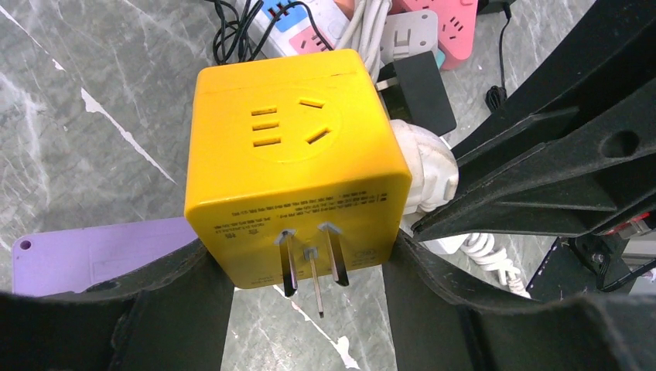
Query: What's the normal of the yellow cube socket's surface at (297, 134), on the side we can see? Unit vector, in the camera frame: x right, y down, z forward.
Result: [0.01, -0.59, -0.81]
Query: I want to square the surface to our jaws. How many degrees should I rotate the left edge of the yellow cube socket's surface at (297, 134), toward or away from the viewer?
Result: 0 deg
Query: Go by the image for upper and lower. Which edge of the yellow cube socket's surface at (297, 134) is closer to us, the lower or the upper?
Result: lower
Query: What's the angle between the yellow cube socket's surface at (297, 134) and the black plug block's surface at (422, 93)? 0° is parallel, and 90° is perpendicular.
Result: 38 deg
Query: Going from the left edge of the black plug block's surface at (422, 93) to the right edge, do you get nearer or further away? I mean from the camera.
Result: further away
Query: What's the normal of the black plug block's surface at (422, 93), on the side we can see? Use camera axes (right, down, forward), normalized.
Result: [0.33, -0.03, -0.94]
